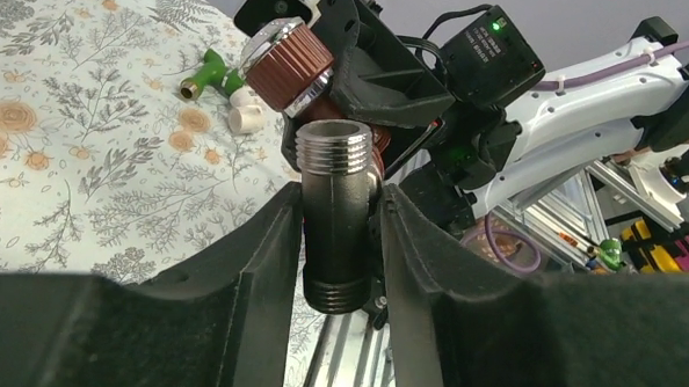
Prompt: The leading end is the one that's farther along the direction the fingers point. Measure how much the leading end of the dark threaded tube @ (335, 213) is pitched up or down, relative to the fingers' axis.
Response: 49 degrees up

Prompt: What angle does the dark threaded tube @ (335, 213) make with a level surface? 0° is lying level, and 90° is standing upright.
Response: 45 degrees

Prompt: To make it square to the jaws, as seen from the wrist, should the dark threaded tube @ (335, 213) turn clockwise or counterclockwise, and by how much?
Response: 0 degrees

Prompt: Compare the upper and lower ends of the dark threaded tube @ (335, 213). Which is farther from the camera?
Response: The lower end

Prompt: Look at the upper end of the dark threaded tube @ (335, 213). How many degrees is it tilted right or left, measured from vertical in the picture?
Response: 0 degrees

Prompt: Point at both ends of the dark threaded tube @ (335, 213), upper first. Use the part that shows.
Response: (335, 120) and (336, 313)

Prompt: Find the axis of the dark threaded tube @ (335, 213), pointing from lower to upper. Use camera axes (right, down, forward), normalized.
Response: (0.00, -0.96, -0.28)

